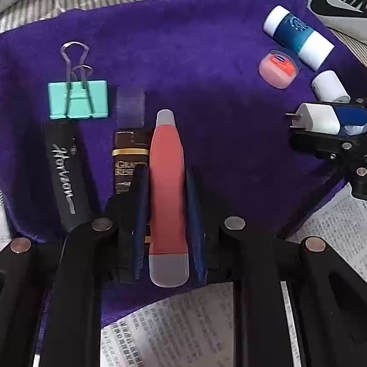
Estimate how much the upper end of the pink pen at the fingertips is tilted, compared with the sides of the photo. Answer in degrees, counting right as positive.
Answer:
-2
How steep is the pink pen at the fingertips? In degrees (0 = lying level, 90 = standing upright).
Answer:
3°.
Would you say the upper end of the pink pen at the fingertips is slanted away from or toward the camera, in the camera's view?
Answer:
Away.
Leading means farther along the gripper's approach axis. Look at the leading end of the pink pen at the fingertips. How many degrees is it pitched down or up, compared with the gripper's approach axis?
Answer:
Up by 43°.
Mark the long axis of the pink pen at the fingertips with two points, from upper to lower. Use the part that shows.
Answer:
(x=165, y=109) and (x=170, y=287)
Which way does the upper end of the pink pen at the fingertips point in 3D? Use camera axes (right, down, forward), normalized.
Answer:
[-0.05, -0.97, 0.25]
